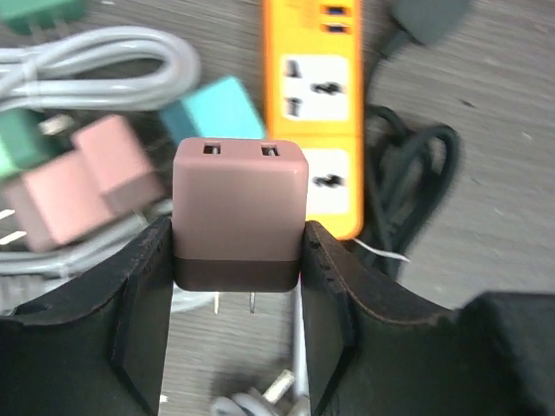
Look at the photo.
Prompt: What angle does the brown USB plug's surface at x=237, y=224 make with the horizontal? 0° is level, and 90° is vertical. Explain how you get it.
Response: Normal (right, down, forward): x=0.11, y=0.38, z=-0.92
Up: x=0.21, y=0.09, z=-0.97
Result: 18°

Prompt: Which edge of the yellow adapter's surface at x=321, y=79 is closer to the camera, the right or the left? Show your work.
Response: Normal (right, down, forward): x=0.20, y=0.08, z=-0.98
Result: left

